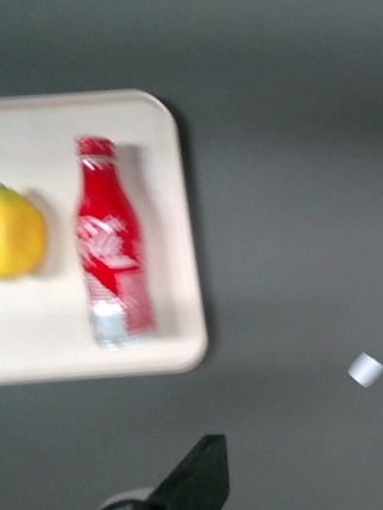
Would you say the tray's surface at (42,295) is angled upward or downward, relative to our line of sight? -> downward
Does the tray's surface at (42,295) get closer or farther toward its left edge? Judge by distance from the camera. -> farther
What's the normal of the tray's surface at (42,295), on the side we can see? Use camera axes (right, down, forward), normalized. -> (-0.37, 0.11, -0.92)
